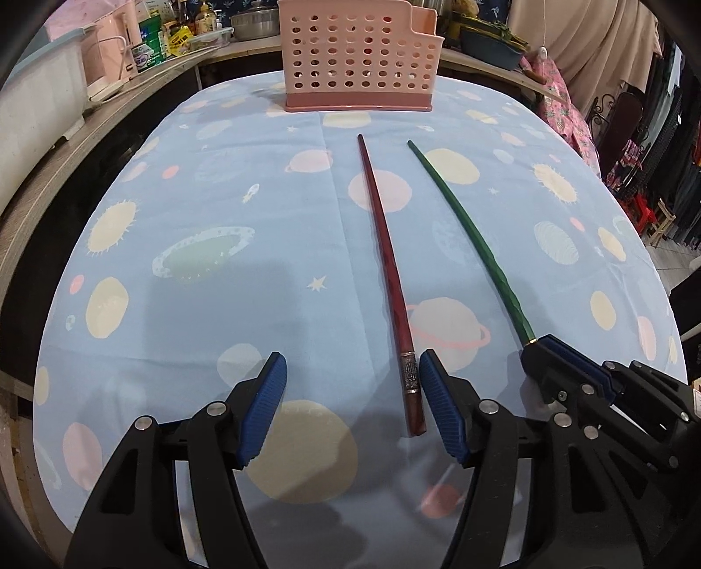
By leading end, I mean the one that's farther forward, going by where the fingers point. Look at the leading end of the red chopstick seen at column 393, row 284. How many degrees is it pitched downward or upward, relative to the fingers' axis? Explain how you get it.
Ends: upper column 359, row 134; lower column 418, row 435
Axis, lower to upper (right, down, forward): (-0.09, -0.86, 0.50)
Fingers: (-0.01, -0.27, 0.96)
Result: Upward by 44 degrees.
